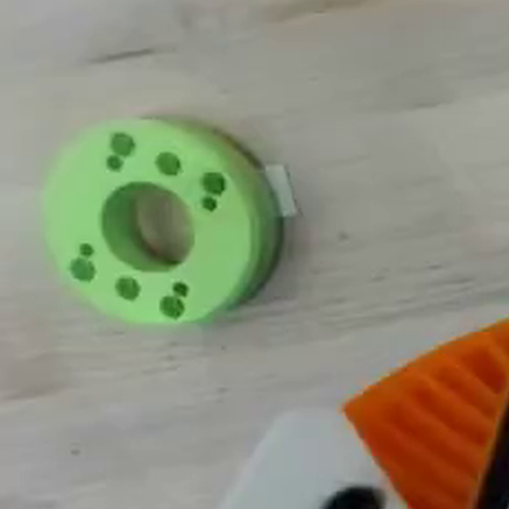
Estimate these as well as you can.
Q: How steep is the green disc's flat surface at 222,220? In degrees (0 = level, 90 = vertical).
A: 1 degree
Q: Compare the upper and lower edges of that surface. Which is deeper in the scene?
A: the lower edge
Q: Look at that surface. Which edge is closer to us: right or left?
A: the right edge
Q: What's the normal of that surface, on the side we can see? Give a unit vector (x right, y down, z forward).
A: [-0.47, 0.16, -0.87]
